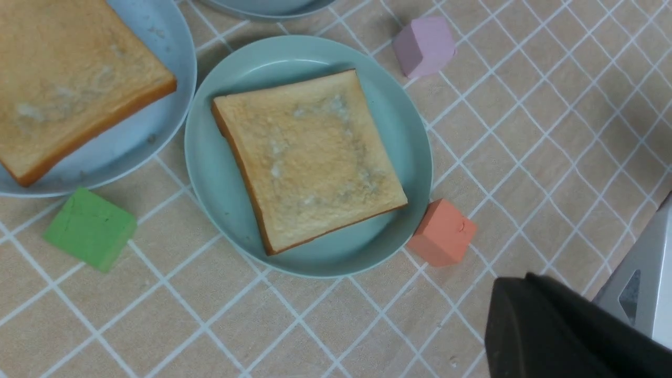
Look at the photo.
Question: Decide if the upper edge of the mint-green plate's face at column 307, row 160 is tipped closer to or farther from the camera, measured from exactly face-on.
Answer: farther

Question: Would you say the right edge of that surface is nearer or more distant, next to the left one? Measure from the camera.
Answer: more distant

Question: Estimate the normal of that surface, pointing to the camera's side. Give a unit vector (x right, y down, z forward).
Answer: x=0.31, y=-0.27, z=-0.91

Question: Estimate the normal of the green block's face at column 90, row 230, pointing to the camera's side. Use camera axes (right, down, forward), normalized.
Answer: x=0.32, y=-0.26, z=-0.91

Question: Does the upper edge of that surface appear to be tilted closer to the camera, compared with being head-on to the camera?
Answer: no

